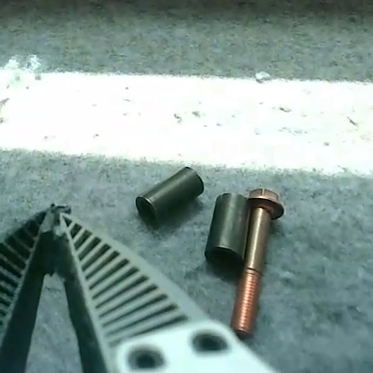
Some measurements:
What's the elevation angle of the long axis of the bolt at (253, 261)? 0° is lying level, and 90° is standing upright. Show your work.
Ends: upper (267, 189); lower (238, 337)
Axis, lower to upper (right, down, forward): [0.26, -0.81, 0.52]
Up: [0.19, -0.59, -0.79]
Result: 7°.
